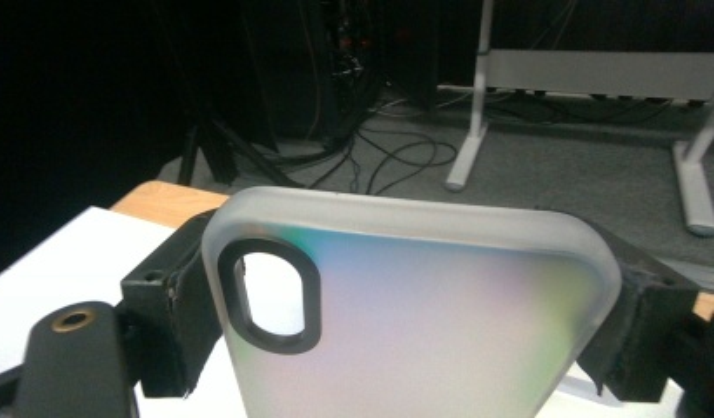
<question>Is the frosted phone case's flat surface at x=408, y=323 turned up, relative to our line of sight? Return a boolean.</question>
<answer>False</answer>
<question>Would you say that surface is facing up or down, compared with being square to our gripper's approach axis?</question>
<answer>Down.</answer>
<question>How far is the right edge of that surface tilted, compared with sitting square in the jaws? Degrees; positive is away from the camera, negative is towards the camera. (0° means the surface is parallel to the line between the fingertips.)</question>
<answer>-6</answer>
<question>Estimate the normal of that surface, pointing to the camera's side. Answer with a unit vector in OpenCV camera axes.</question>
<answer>[-0.08, 0.48, -0.87]</answer>
